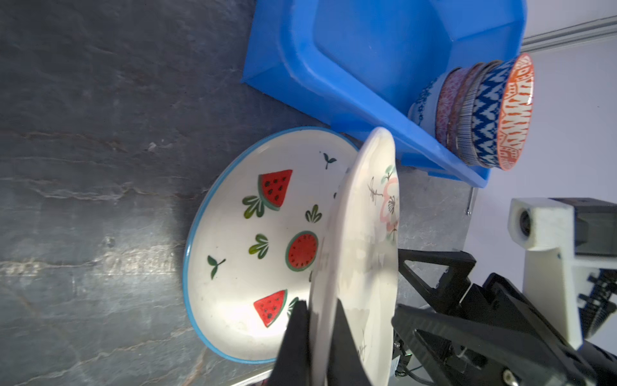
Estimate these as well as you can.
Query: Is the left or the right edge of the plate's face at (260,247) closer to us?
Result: The left edge
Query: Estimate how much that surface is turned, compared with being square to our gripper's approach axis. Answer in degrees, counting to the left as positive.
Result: -40
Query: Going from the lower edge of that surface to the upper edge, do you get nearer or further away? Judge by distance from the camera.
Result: Nearer
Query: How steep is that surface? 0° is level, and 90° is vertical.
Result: 2 degrees
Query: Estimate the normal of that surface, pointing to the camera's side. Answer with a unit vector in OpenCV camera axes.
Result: (0.63, 0.21, -0.75)
